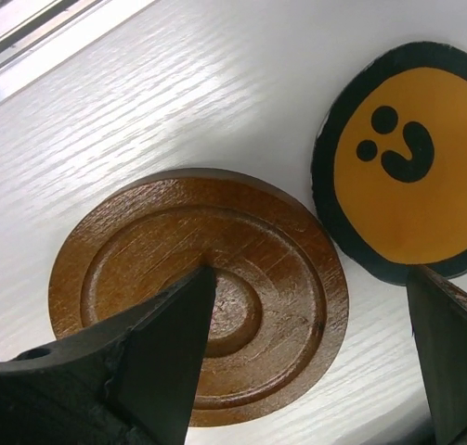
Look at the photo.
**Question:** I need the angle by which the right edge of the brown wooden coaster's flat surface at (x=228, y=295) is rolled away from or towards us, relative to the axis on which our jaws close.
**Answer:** 4° away from us

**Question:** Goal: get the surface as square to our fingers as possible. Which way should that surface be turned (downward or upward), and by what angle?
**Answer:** turn it 32° downward

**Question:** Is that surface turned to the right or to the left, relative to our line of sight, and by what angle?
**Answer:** 7° to the left

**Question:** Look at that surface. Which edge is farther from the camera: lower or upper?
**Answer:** the lower edge

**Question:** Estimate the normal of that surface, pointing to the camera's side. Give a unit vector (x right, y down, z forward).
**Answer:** [-0.11, 0.32, -0.94]

